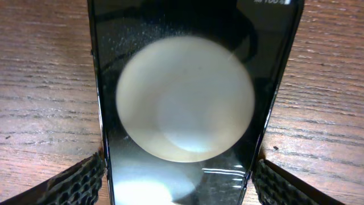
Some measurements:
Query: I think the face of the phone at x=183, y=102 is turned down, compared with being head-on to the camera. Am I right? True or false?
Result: true
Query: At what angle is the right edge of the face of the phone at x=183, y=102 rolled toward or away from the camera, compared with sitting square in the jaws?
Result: 2° toward the camera
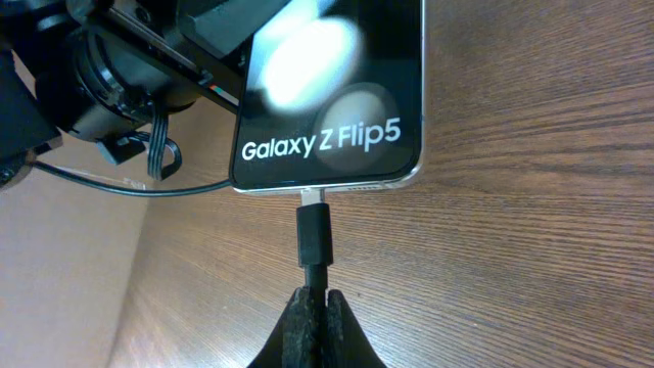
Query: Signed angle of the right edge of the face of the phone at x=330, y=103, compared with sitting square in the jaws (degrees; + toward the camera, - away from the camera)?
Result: 29
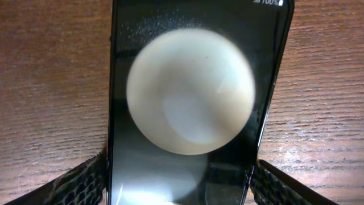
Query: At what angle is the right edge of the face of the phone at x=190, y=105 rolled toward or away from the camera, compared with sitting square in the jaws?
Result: 0°
